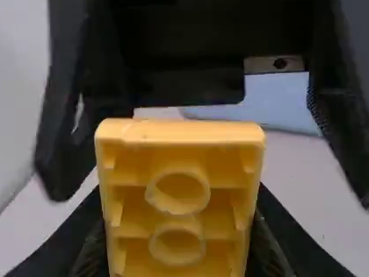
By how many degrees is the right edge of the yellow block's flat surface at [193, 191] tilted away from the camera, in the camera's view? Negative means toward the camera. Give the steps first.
Normal (right, down, forward): [0.02, 0.55, -0.83]
Result: 3
